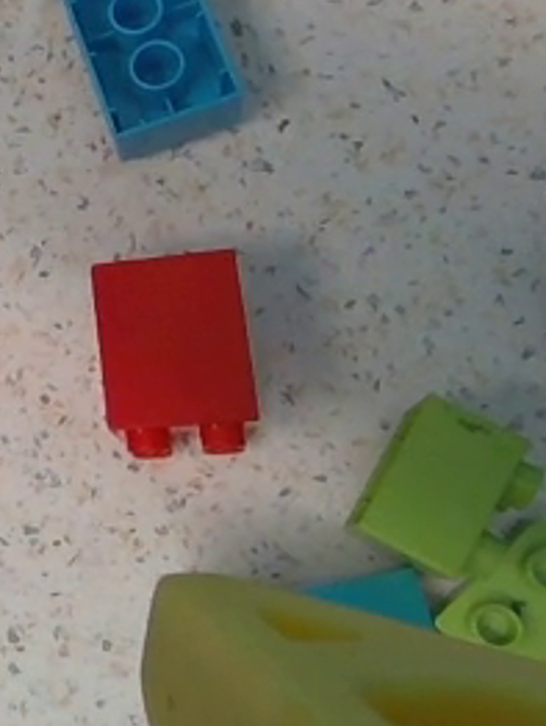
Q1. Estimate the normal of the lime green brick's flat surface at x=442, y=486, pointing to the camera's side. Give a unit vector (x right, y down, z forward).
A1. [0.02, -0.15, -0.99]

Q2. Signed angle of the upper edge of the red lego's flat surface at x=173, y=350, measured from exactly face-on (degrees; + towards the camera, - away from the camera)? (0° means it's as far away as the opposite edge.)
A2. -9

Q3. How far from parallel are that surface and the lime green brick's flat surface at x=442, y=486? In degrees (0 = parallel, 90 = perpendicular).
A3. 1 deg.

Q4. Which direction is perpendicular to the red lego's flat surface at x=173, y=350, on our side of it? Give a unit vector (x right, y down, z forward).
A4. [0.04, -0.15, -0.99]

